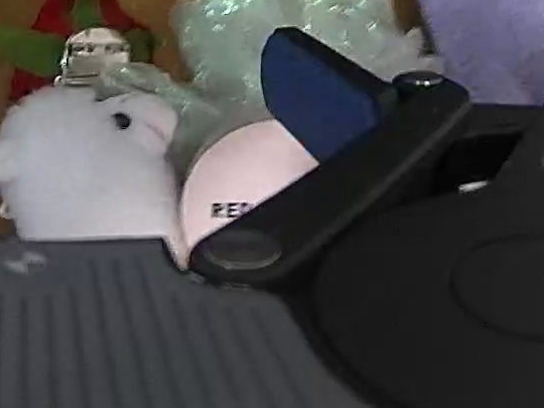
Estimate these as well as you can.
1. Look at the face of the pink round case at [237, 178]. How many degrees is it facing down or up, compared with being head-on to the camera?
6° down
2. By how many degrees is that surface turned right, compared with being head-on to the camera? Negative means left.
4
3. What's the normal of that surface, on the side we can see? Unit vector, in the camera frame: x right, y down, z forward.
[0.11, 0.14, -0.98]
